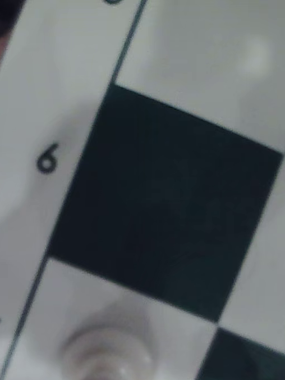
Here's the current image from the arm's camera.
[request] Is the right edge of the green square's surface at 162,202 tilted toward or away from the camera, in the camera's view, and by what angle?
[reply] away from the camera by 3 degrees
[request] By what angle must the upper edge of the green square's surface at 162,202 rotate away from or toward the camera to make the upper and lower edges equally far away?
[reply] turn it away from the camera by 4 degrees
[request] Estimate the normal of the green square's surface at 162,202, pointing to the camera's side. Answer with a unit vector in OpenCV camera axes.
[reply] (0.02, 0.04, -1.00)
